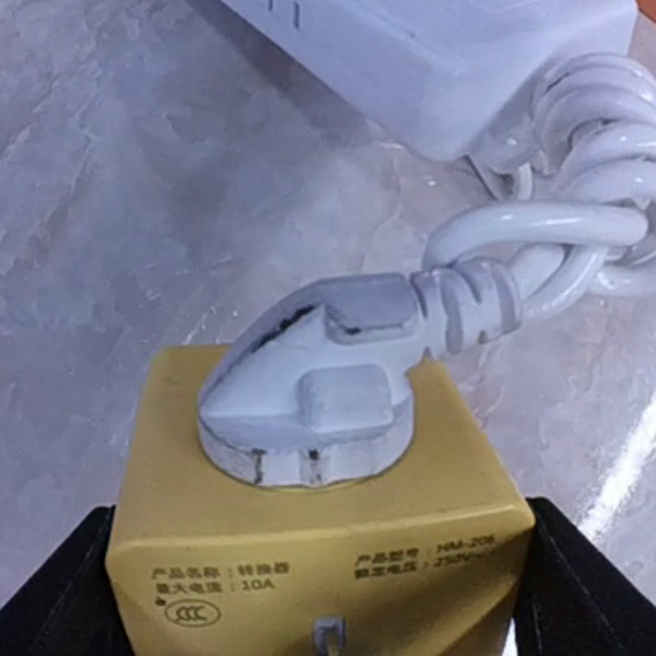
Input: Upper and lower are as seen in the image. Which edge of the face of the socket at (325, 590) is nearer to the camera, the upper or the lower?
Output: upper
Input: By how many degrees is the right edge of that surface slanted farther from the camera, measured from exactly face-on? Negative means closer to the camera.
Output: 10
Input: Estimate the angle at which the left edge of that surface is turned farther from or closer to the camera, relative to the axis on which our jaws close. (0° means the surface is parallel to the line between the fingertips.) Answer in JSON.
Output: {"direction": "closer", "degrees": 6}
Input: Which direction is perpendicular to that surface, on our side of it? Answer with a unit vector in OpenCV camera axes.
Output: (0.12, 0.39, -0.91)
